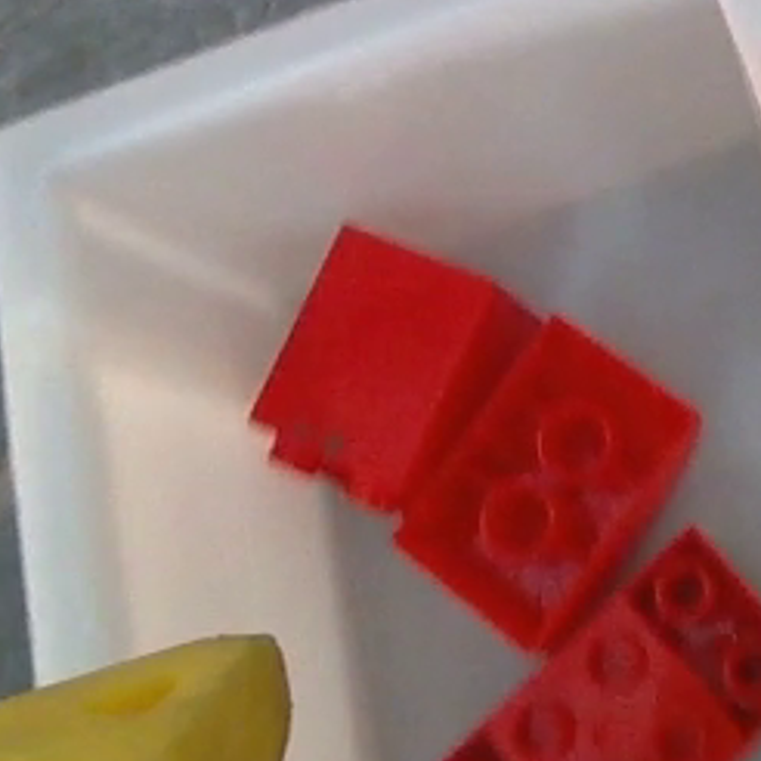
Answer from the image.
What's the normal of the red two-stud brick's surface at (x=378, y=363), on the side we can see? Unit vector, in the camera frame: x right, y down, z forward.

(-0.39, -0.14, -0.91)

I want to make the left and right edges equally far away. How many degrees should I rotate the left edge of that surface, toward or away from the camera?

turn it toward the camera by 23°

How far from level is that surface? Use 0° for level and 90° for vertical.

4°

